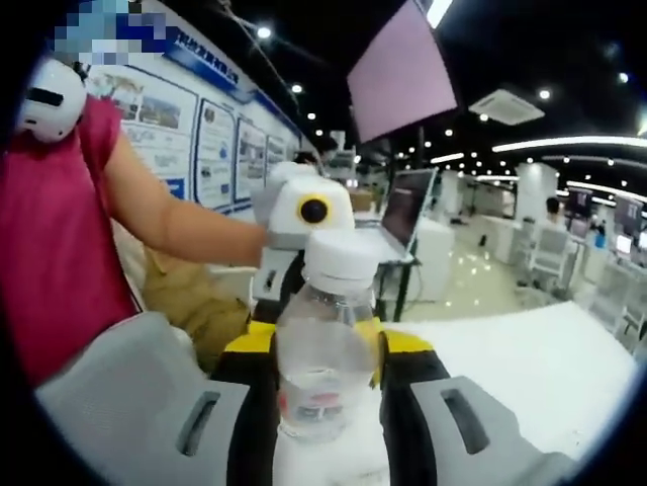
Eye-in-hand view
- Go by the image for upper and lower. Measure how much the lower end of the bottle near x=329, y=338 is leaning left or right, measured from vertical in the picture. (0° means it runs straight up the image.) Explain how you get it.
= Ends: lower x=315, y=443; upper x=341, y=228
Result: 7° left
